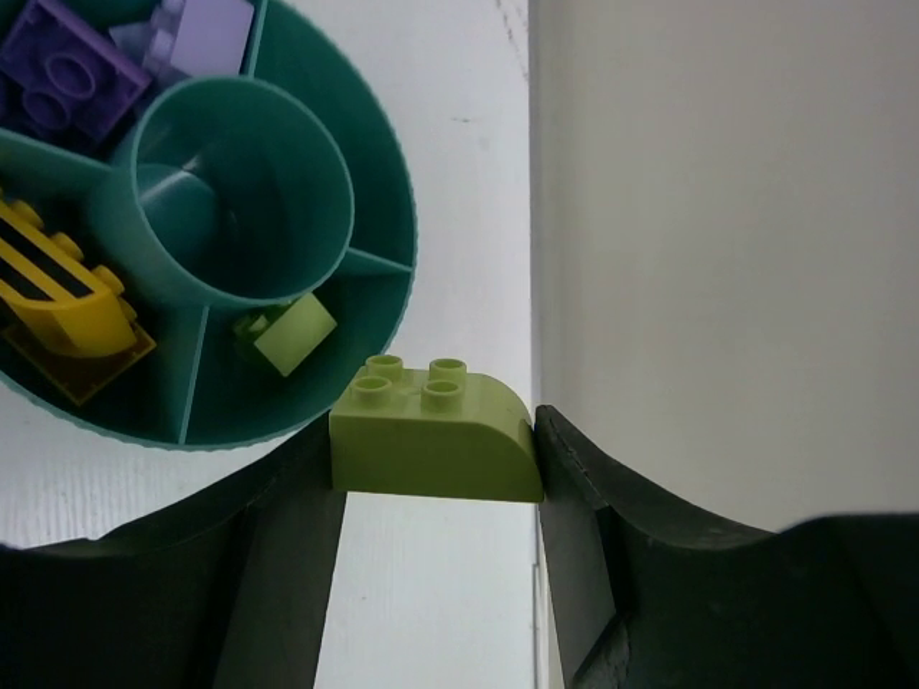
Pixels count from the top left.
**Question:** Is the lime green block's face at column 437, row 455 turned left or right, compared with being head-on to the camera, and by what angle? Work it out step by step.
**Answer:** Normal (right, down, forward): (-0.04, 0.34, -0.94)
Result: Left by 5°.

